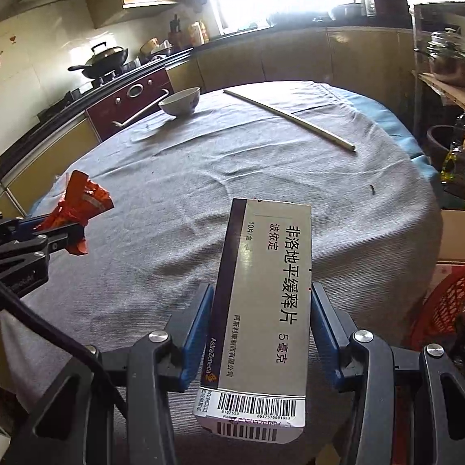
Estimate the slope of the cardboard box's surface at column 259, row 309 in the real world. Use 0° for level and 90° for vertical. 16 degrees.
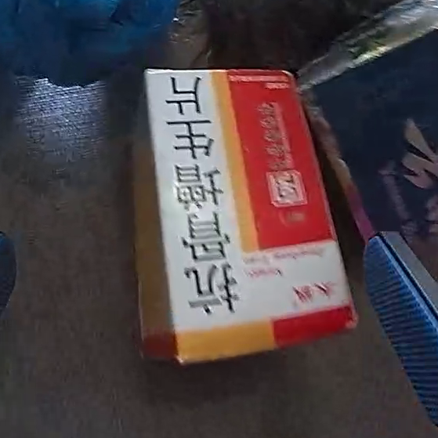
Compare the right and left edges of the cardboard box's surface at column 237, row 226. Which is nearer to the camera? The left edge.
